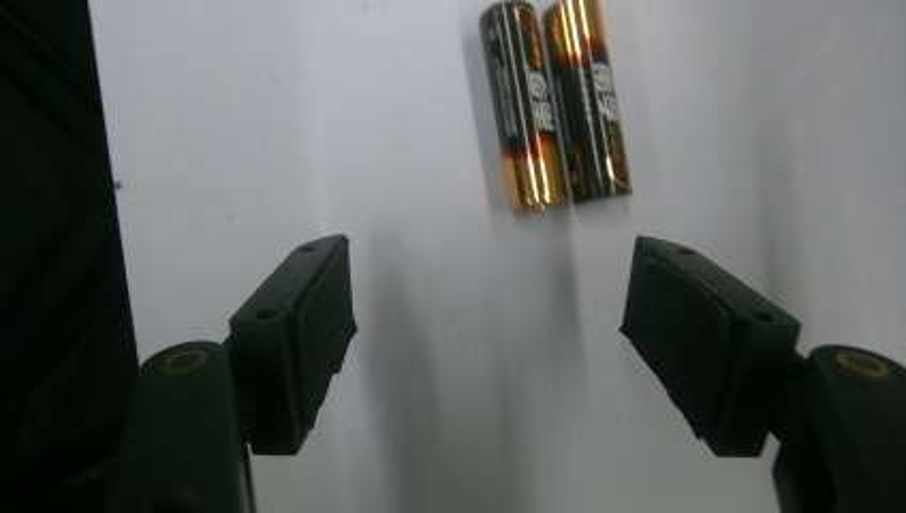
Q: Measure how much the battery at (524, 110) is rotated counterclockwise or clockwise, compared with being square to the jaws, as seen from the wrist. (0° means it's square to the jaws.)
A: 10 degrees counterclockwise
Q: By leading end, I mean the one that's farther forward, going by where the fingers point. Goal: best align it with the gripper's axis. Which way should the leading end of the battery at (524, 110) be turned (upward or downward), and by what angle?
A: turn it 70 degrees downward
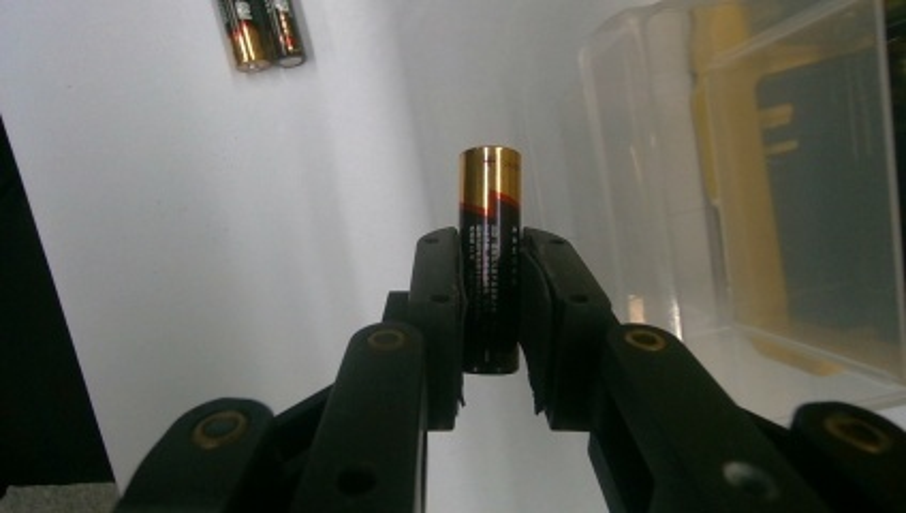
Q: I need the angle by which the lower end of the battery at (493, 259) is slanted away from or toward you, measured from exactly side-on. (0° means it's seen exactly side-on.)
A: 12 degrees away from me
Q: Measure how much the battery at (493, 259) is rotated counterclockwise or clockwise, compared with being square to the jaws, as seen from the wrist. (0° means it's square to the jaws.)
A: 1 degree counterclockwise
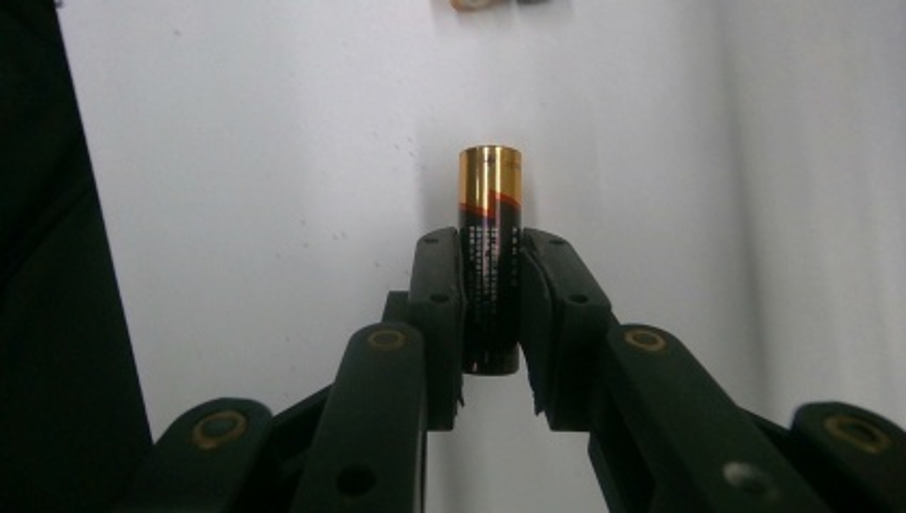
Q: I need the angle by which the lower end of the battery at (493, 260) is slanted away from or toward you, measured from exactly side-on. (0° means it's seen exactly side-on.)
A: 3 degrees away from me
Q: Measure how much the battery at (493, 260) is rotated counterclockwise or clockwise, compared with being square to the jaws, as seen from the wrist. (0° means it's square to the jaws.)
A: 0 degrees
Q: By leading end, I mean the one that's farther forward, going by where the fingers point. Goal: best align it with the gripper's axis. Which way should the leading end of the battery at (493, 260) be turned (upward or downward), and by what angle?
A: turn it 74 degrees downward
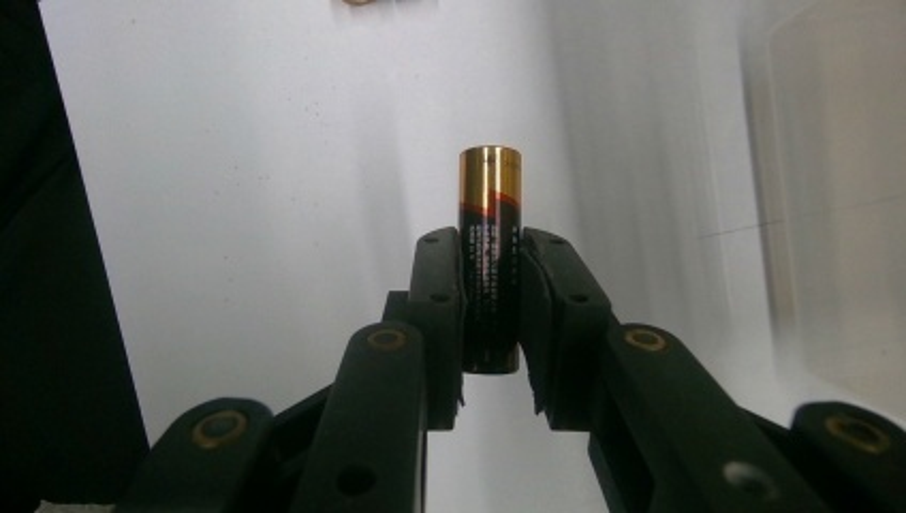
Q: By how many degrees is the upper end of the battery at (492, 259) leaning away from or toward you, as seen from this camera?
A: 5 degrees away from me
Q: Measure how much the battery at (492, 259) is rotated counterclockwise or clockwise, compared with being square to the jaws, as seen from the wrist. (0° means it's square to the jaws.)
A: 1 degree clockwise
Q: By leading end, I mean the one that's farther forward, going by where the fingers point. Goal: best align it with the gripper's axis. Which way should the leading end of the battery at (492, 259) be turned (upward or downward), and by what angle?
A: turn it 67 degrees downward
